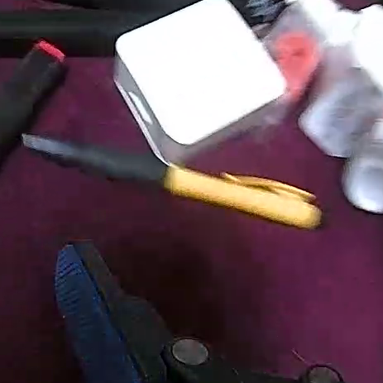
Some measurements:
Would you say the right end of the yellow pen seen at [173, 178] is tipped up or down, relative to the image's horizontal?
Down.
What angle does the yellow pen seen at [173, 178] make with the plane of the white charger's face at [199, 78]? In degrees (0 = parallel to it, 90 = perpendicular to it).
9°.
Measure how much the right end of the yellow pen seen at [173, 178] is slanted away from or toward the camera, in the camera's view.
Away by 22°.
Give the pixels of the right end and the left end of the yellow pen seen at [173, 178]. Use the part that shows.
[322, 214] and [21, 143]
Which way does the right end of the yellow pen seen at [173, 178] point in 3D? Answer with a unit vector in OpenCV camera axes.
[0.90, 0.21, 0.38]
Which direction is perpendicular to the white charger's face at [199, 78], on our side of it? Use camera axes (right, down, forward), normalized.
[0.27, -0.21, -0.94]
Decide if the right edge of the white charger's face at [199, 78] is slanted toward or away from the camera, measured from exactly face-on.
Away.
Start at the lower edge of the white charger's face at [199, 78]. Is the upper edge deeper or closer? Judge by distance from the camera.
Deeper.
